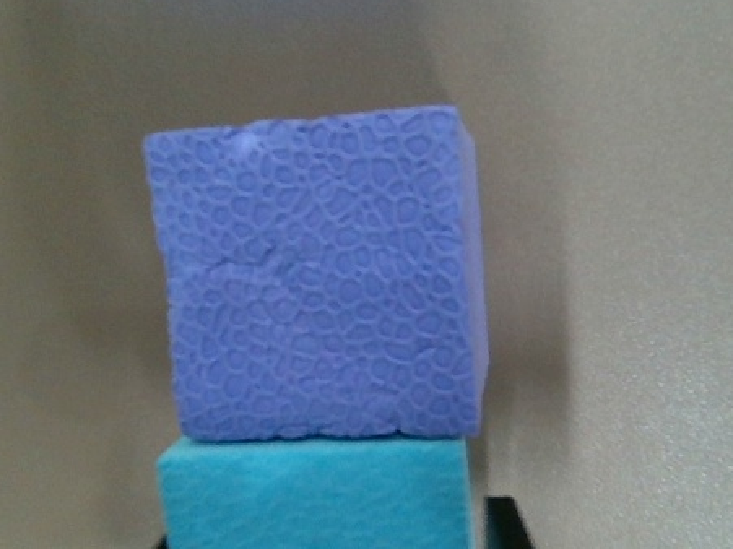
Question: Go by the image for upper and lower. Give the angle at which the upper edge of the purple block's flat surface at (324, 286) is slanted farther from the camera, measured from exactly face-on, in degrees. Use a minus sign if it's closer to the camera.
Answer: -8

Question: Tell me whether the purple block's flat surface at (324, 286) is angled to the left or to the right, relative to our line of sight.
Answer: Left.

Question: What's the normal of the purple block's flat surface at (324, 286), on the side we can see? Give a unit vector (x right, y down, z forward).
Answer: [-0.20, 0.11, -0.97]

